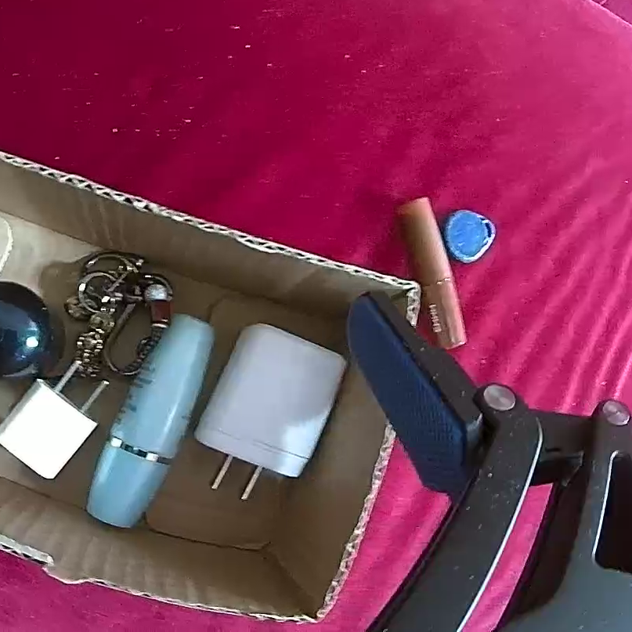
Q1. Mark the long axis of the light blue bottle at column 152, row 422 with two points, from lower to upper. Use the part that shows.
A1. column 107, row 523 and column 194, row 318

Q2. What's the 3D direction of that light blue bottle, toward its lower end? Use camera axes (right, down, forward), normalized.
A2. [-0.25, 0.93, -0.25]

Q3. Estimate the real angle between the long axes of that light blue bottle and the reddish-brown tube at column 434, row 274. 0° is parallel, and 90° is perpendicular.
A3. 34 degrees

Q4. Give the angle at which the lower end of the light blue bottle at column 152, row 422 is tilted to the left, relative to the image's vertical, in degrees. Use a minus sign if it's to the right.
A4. 23

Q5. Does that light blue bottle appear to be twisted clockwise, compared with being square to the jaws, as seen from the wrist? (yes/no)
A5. yes

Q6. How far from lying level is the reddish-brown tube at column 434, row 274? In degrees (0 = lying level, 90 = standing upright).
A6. 1 degree

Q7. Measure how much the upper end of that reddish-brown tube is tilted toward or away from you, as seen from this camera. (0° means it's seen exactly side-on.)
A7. 0 degrees

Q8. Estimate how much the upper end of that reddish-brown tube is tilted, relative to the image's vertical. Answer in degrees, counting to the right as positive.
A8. -16

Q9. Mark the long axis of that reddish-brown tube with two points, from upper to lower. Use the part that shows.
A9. column 411, row 201 and column 453, row 348

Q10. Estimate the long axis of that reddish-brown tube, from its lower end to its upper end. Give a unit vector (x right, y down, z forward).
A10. [-0.27, -0.96, 0.00]

